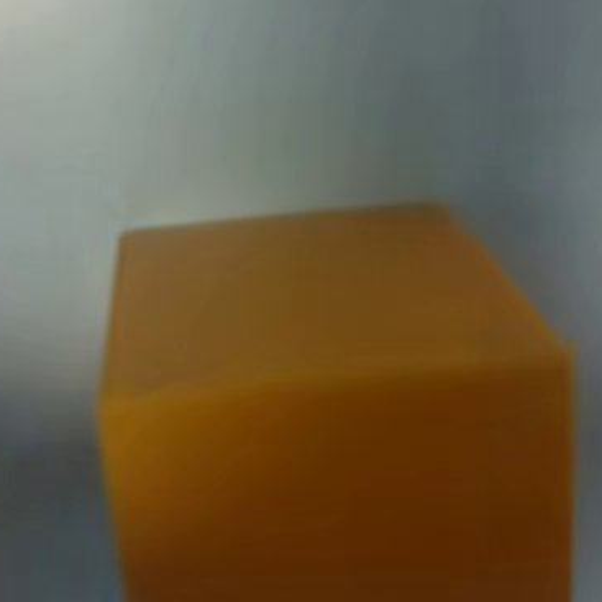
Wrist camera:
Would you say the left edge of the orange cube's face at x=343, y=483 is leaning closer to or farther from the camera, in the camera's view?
Closer to the camera.
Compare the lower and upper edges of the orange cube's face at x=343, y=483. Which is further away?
The lower edge.
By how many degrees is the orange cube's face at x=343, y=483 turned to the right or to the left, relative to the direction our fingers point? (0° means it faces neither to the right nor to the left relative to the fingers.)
To the right by 6 degrees.
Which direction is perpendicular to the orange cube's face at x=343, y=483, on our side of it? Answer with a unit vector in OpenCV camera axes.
(0.16, 0.37, -0.92)
